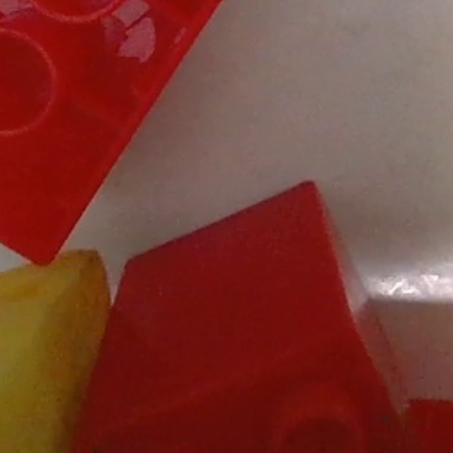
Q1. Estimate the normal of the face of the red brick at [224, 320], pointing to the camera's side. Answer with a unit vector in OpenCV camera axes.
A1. [-0.42, -0.82, -0.39]

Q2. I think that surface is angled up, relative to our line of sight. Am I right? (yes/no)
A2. yes

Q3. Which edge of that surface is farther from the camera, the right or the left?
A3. the left edge

